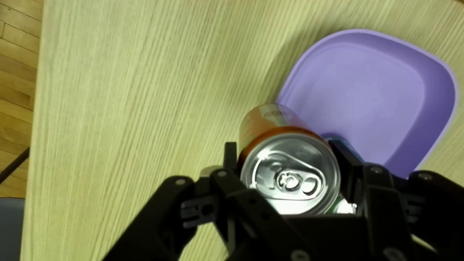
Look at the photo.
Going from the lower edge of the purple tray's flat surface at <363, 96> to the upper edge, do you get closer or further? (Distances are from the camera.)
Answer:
closer
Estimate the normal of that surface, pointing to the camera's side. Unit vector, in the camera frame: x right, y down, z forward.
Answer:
[0.01, 0.41, -0.91]
